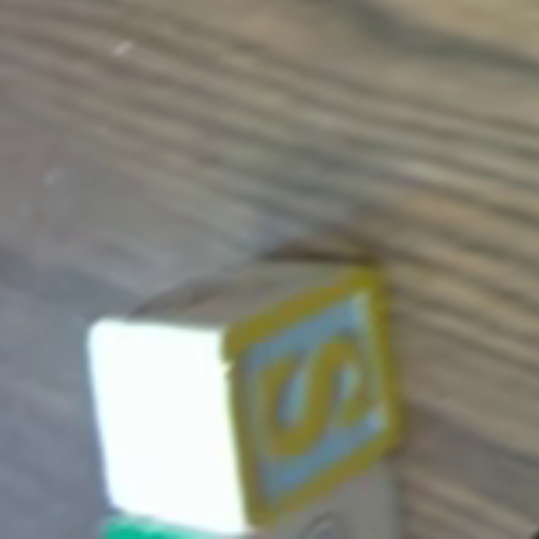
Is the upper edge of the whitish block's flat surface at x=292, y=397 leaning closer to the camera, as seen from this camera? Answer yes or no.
yes
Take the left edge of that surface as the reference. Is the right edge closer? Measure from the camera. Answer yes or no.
no
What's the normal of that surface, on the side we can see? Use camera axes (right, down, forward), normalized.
x=0.59, y=0.07, z=-0.81
